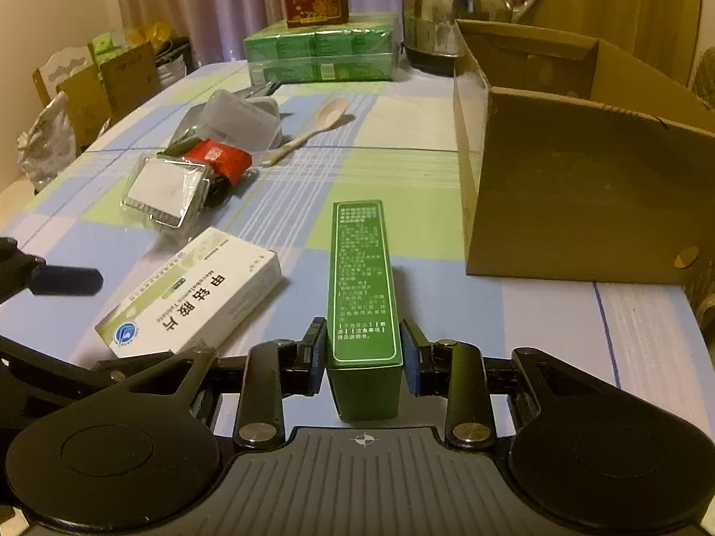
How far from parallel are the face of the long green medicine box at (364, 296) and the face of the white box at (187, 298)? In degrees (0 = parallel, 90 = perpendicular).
2°

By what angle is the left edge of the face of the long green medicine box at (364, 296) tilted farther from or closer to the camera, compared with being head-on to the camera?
5° farther

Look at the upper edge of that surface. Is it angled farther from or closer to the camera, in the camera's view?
Farther

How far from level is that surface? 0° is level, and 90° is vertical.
2°

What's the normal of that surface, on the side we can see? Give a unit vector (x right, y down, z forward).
x=-0.08, y=-0.71, z=-0.70

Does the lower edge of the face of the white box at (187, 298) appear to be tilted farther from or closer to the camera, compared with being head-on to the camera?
Closer

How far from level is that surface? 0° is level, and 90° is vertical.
1°

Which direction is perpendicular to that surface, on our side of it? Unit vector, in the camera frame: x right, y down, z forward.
x=-0.05, y=-0.71, z=-0.70

